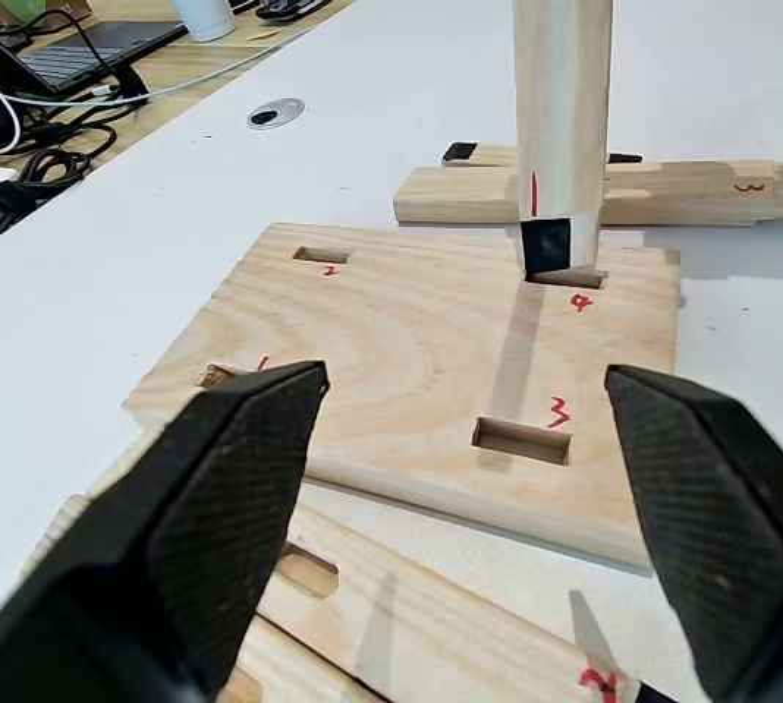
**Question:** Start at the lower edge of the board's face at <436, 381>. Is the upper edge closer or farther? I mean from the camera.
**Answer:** Farther.

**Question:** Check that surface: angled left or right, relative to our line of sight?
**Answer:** Left.

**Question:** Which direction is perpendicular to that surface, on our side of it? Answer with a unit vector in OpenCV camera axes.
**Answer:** (-0.28, -0.59, -0.75)

